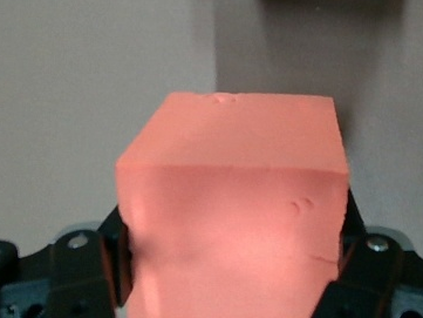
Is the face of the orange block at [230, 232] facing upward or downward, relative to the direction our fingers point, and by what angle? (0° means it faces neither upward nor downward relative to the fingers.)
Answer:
Down by 6 deg.
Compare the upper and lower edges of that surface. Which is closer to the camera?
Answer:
Upper.
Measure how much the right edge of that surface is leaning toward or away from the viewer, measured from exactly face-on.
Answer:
Toward by 6 deg.
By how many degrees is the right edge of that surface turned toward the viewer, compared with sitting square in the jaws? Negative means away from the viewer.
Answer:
1
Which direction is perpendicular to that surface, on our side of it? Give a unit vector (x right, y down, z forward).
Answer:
[-0.13, 0.44, -0.89]
